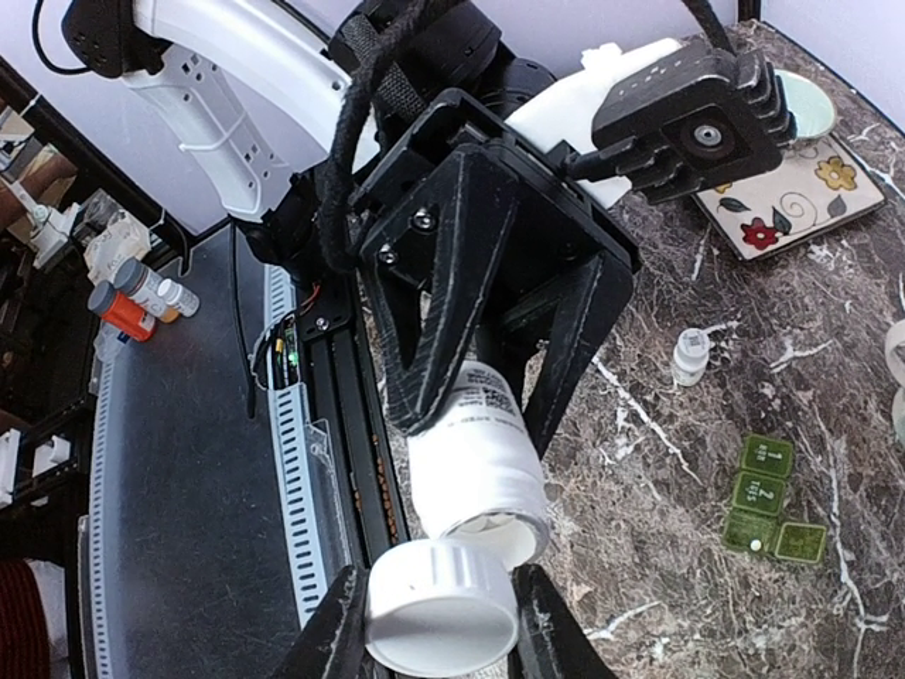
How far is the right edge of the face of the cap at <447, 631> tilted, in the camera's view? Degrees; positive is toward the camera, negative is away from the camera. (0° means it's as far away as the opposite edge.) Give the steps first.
Normal (right, down, forward): (0.07, 0.37, -0.93)
Result: -6
